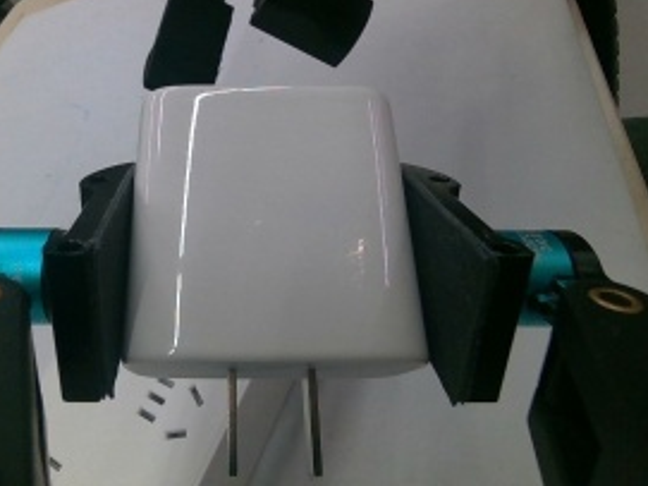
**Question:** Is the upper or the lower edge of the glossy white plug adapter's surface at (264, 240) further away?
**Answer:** Upper.

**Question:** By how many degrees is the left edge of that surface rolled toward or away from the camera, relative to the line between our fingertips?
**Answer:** 3° away.

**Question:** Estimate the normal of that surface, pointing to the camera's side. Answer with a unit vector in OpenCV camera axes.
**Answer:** x=0.13, y=-0.31, z=-0.94

